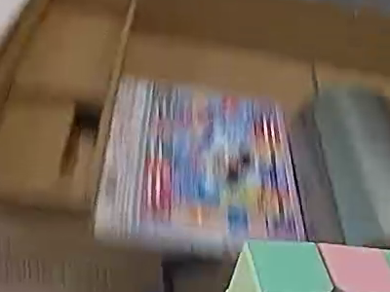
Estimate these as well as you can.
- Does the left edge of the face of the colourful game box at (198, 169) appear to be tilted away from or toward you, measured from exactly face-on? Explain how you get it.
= Normal (right, down, forward): (0.18, -0.79, -0.58)
Result: Toward
